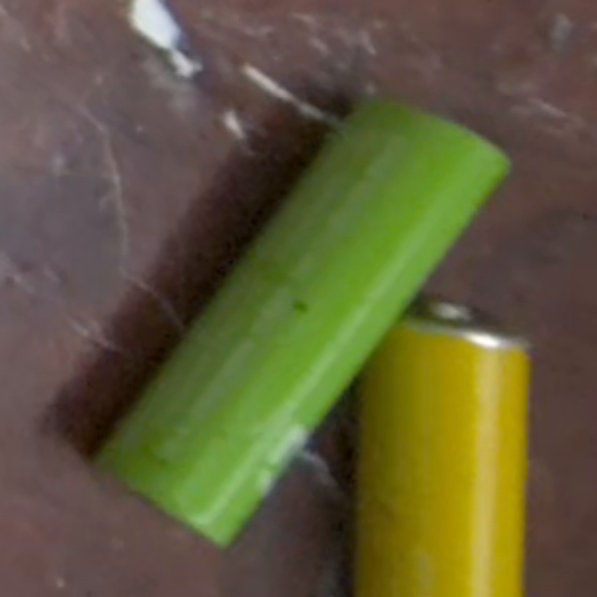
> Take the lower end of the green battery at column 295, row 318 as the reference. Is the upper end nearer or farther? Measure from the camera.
Farther.
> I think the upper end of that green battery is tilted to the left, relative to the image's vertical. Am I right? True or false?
False.
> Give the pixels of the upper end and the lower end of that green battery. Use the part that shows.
column 444, row 119 and column 156, row 505
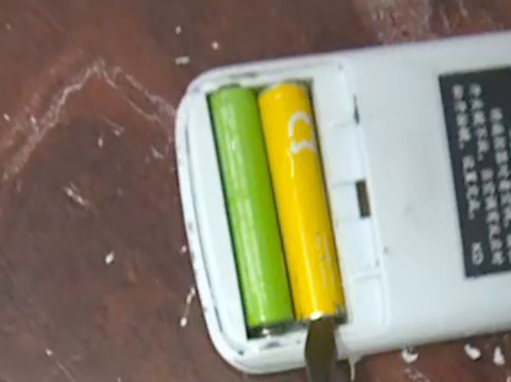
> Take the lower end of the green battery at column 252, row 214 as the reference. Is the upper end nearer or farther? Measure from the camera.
Farther.
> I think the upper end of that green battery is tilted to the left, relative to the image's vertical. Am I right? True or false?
True.
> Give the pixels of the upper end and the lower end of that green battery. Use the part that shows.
column 230, row 87 and column 272, row 329
